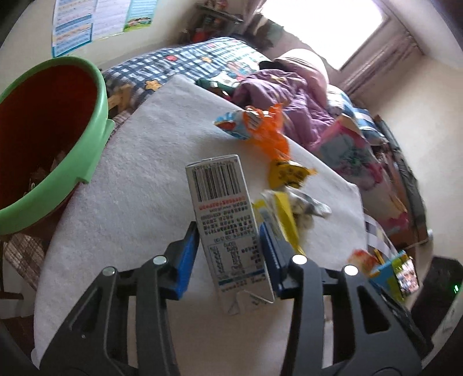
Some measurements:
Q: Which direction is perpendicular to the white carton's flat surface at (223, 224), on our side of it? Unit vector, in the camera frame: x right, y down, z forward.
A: [0.09, -0.20, -0.98]
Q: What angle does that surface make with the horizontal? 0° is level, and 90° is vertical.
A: 27°
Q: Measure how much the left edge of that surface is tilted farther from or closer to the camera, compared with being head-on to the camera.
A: 2° closer to the camera
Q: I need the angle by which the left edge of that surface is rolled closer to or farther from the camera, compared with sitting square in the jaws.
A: 4° closer to the camera
